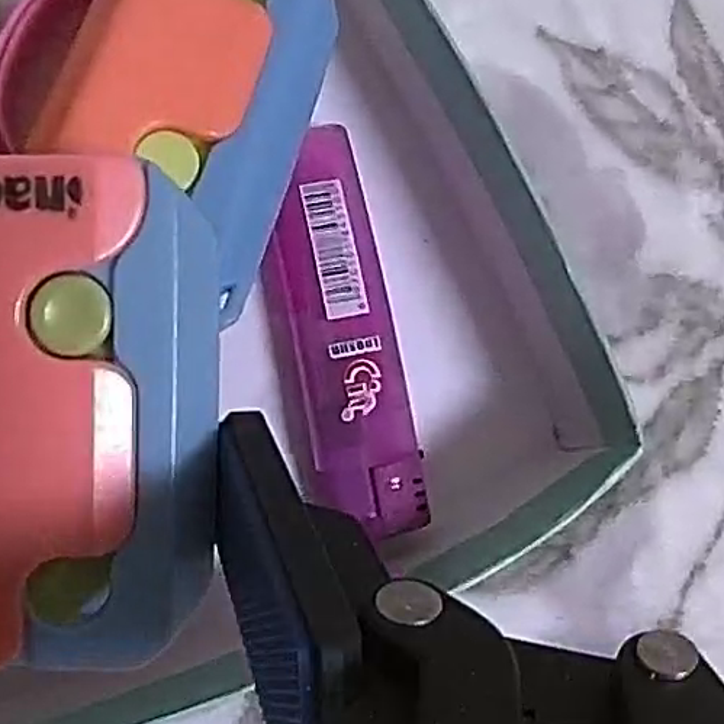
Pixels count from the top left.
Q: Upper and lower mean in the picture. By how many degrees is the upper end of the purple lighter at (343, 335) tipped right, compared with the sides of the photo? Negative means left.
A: -9
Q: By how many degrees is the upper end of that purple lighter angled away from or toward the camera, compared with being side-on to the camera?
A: 6° away from the camera.
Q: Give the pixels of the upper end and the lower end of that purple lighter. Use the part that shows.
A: (304, 129) and (371, 542)
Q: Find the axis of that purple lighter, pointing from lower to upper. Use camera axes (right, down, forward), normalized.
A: (-0.17, -0.98, 0.07)
